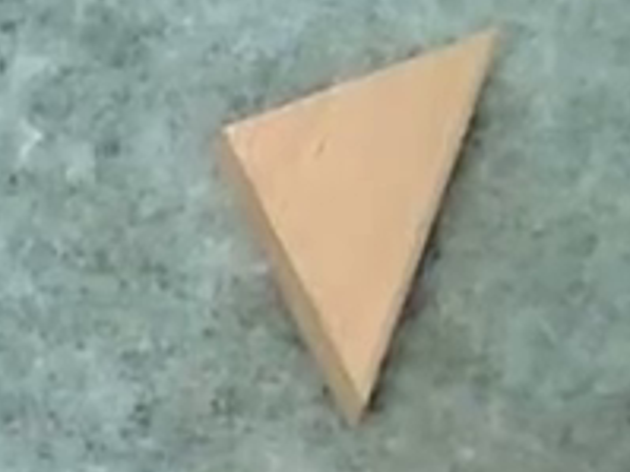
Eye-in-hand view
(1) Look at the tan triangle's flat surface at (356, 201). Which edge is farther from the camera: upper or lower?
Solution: Upper.
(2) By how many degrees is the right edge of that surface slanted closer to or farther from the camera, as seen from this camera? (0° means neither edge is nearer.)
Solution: 8 deg farther.
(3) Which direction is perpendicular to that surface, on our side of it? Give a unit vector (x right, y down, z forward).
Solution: [0.10, -0.46, -0.88]
